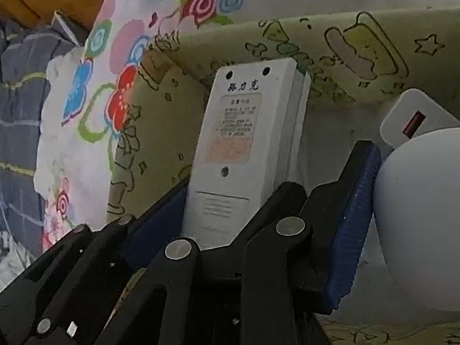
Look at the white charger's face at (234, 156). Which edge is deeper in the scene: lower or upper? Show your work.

Normal (right, down, forward): (-0.64, -0.25, -0.72)
Result: The upper edge.

